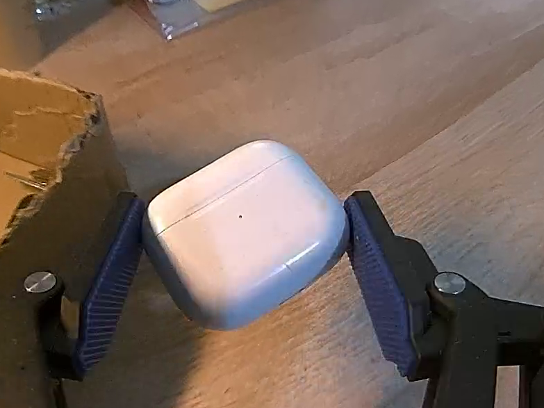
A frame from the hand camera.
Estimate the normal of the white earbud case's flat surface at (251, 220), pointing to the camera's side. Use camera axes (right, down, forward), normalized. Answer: (0.00, -0.45, -0.89)
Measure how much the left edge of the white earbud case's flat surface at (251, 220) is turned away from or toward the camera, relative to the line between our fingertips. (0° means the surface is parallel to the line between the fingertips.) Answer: 3 degrees away from the camera.
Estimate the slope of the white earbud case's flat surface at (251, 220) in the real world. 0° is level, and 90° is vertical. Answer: 7 degrees.
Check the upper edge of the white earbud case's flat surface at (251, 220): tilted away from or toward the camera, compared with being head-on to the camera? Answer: Away from the camera.
